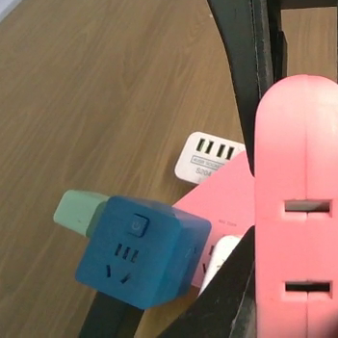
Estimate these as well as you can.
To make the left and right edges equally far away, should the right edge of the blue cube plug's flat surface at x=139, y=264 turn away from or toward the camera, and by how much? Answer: turn it away from the camera by 28°
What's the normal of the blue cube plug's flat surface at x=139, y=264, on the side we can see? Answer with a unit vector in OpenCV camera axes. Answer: (-0.42, -0.17, -0.89)
